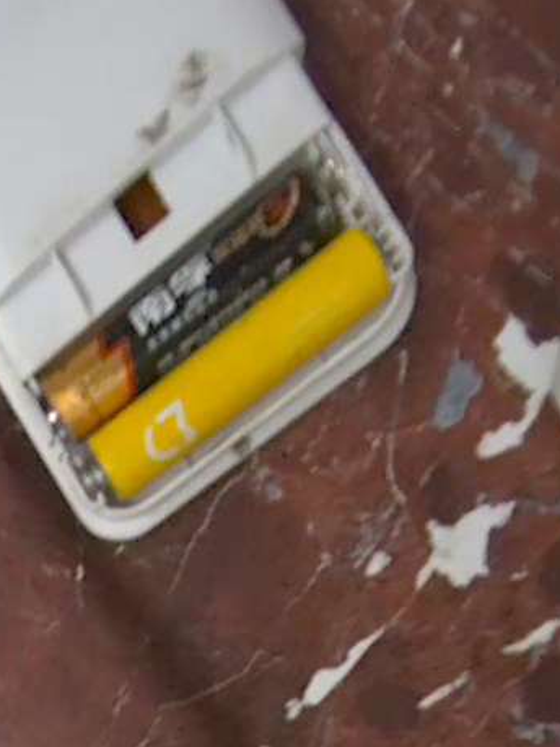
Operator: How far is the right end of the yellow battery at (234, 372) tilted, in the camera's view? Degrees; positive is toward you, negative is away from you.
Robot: -11
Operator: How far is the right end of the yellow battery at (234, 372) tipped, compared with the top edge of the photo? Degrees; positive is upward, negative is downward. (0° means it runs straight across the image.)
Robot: 39
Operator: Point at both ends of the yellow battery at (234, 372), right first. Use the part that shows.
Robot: (382, 254) and (104, 475)
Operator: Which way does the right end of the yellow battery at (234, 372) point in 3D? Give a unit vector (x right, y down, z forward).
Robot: (0.82, -0.54, 0.21)
